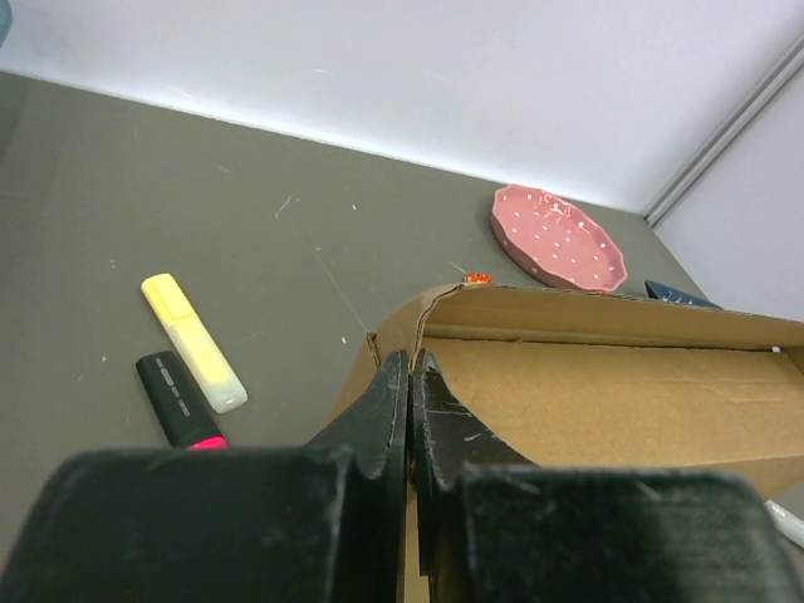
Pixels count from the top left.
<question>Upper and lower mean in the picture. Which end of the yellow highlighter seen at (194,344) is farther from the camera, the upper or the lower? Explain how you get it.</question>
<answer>Ends: lower (235,408); upper (152,276)
Axis, upper to lower (right, down, forward): [0.61, 0.73, -0.31]
Result: upper</answer>
